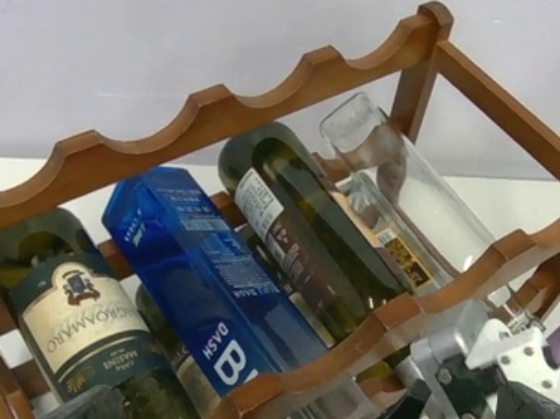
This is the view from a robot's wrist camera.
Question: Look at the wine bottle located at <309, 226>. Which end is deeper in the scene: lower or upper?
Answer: The upper end

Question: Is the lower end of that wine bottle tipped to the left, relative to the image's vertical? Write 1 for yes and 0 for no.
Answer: 0

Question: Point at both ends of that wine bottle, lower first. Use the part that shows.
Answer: <374, 318> and <241, 131>

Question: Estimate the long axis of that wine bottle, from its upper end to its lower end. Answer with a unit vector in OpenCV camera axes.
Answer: [0.47, 0.68, -0.56]

